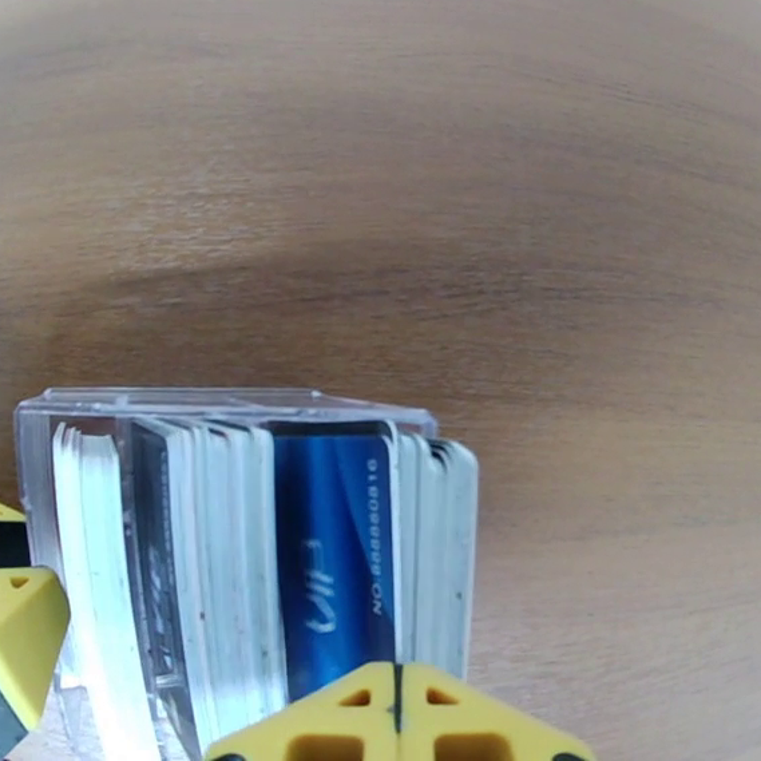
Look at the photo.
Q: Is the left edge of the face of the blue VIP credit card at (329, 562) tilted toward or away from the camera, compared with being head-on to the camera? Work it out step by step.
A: Normal (right, down, forward): [-0.18, -0.01, -0.98]
Result: Away from the camera
